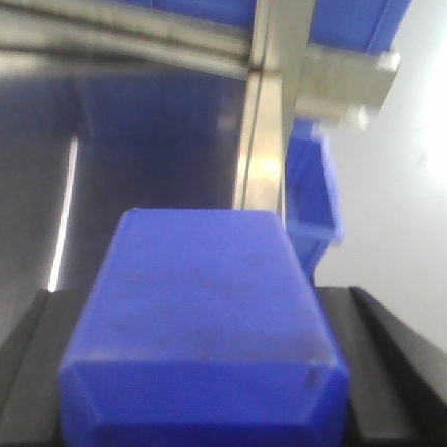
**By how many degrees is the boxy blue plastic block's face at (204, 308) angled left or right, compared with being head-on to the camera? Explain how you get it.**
Normal (right, down, forward): (-0.01, -0.92, -0.40)
Result: Left by 3°

